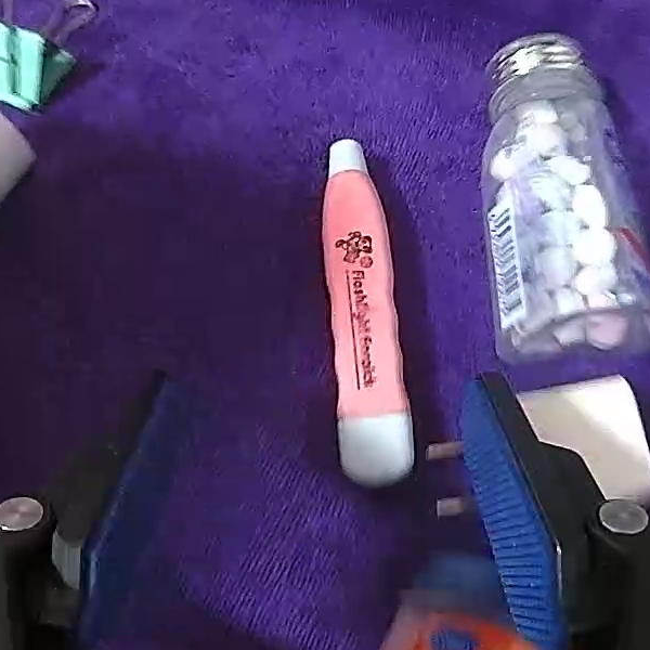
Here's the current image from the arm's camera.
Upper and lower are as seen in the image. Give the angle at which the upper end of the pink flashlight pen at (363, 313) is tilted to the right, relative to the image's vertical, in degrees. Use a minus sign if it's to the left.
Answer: -8
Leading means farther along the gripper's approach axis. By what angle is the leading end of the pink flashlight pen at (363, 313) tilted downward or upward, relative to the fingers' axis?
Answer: Up by 45°
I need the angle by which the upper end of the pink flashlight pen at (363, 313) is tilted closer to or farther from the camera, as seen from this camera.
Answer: Farther by 23°
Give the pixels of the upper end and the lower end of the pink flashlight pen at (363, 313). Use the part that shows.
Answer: (339, 140) and (385, 485)
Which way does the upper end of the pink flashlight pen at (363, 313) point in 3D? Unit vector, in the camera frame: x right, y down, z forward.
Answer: [-0.10, -0.93, 0.36]
